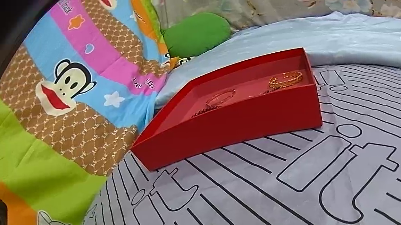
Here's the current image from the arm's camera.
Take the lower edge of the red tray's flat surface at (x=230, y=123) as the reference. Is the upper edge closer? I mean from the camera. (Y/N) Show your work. Normal (right, down, forward): [-0.27, 0.50, -0.82]
Result: Y
